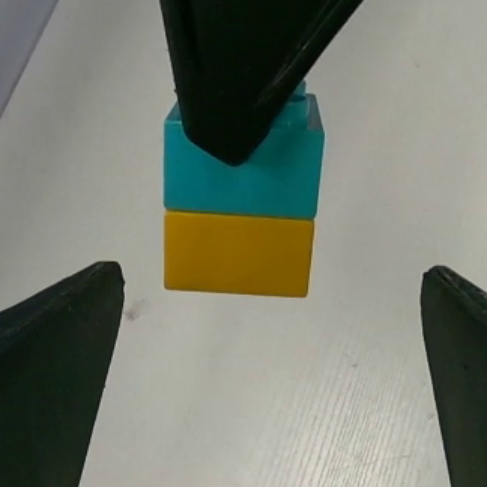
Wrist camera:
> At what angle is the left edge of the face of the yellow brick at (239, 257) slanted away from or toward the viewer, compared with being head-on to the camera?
5 degrees away.
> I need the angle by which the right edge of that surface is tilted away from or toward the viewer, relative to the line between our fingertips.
0 degrees.
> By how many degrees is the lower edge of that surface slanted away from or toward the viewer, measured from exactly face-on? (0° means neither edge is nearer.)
25 degrees away.
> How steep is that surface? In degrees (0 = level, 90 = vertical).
47 degrees.
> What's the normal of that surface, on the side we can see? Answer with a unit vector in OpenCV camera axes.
x=-0.07, y=0.40, z=-0.91
